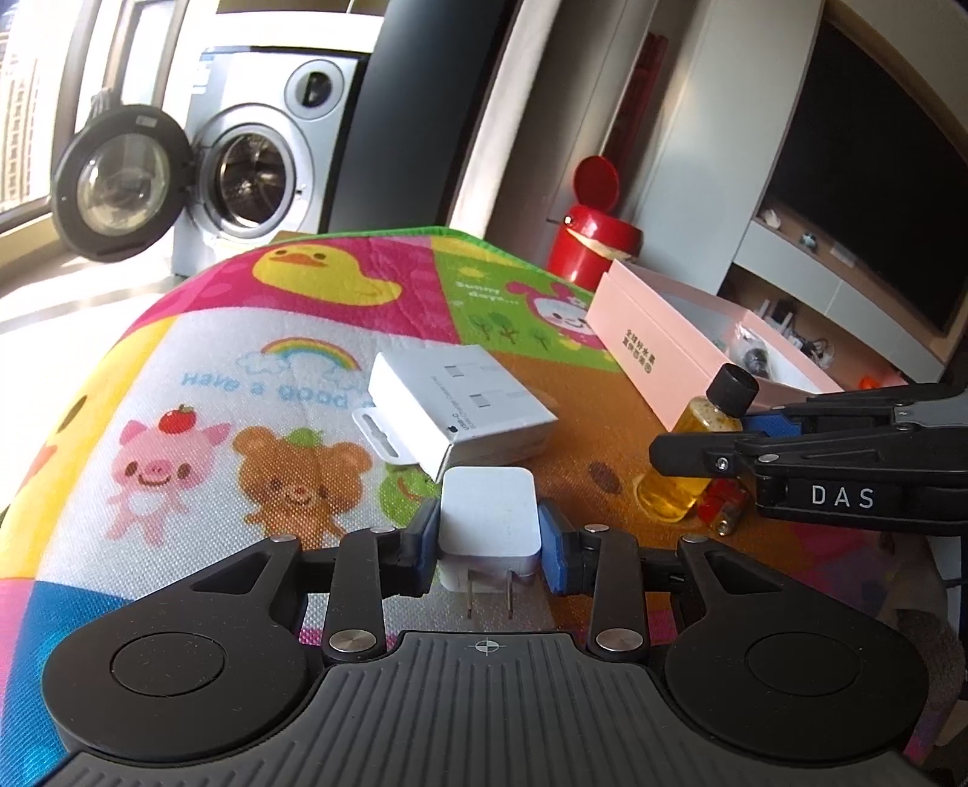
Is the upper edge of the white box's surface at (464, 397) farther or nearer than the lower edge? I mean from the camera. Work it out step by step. Normal (right, down, forward): (0.34, -0.78, -0.53)
Result: Farther
